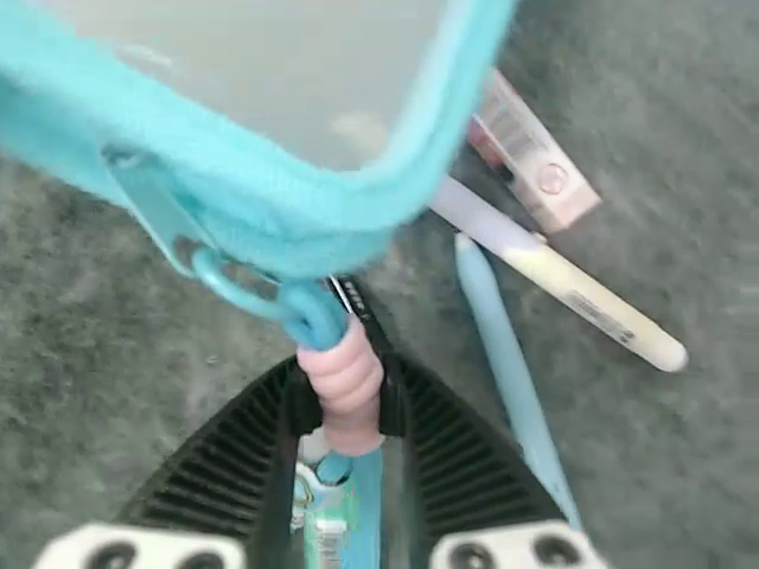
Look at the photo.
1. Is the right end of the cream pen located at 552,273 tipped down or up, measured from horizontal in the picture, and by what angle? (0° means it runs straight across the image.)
36° down
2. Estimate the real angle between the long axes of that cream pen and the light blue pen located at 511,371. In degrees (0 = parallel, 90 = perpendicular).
35°
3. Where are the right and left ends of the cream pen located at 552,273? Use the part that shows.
683,367 and 436,189
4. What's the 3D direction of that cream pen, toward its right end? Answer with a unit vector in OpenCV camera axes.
(0.81, 0.58, 0.02)
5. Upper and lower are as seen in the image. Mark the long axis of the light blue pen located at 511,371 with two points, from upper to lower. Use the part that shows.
460,232 and 570,530
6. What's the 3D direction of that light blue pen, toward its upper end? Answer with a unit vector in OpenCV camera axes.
(-0.34, -0.94, 0.05)
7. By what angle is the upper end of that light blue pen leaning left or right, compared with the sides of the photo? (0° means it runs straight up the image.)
20° left
